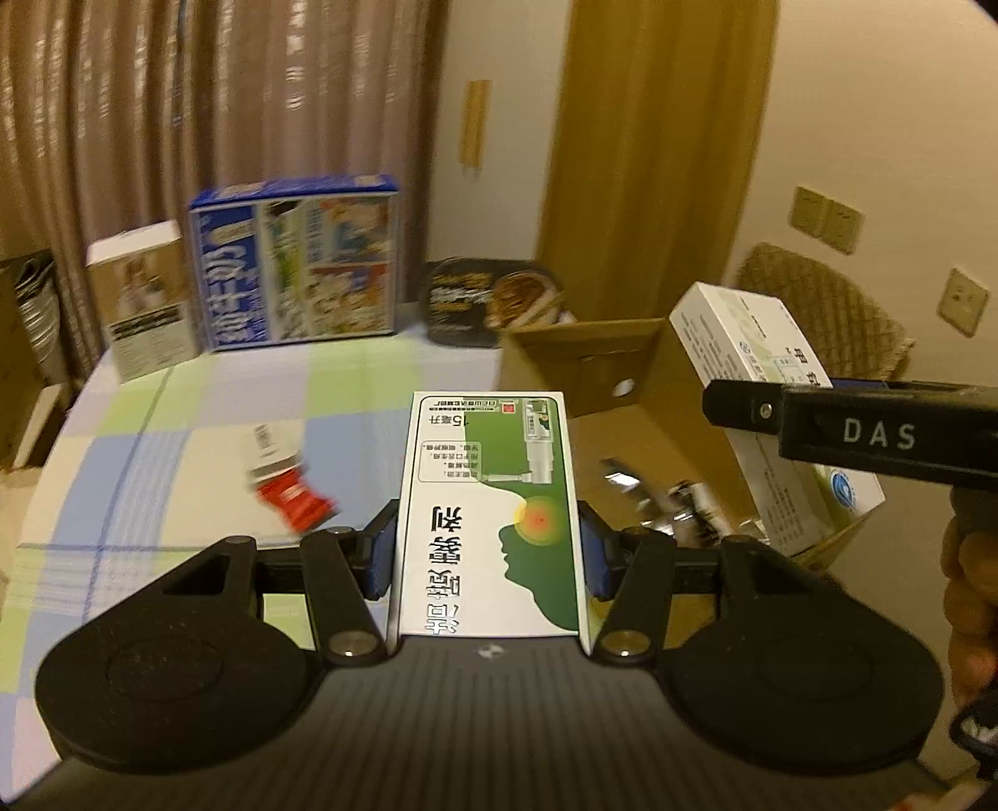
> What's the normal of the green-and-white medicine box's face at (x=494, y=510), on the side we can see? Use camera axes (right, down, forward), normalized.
[0.03, -0.69, -0.73]
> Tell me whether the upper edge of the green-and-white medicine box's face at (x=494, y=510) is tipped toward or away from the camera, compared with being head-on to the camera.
Away.
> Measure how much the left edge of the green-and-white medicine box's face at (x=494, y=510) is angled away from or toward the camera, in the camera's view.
Toward by 1°.
